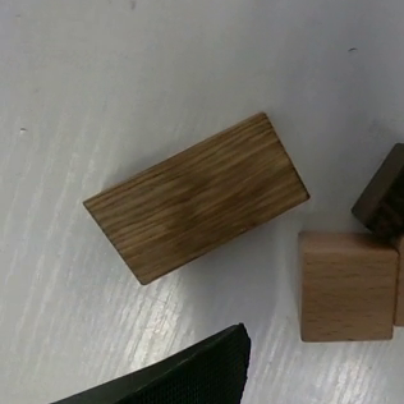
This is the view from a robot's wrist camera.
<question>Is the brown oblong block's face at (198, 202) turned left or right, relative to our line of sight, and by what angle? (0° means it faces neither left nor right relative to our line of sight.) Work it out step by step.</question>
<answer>Normal (right, down, forward): (-0.12, 0.14, -0.98)
Result: Left by 7 degrees.</answer>
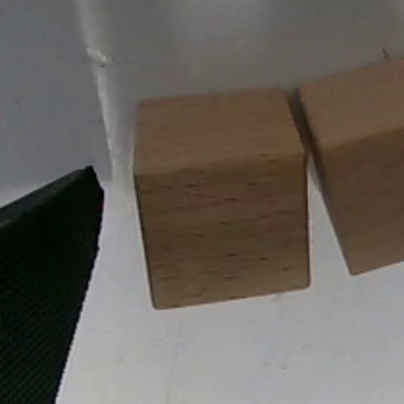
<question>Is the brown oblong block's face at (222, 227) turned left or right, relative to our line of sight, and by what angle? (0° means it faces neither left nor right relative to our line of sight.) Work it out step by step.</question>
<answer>Normal (right, down, forward): (0.04, 0.49, -0.87)
Result: Right by 4 degrees.</answer>
